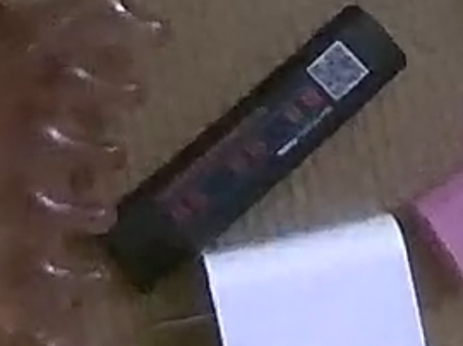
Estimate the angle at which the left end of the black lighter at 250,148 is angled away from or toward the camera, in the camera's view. 4 degrees toward the camera.
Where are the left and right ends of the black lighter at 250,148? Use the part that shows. 115,266 and 381,25
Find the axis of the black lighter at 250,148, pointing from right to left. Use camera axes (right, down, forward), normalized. [-0.73, 0.68, -0.03]
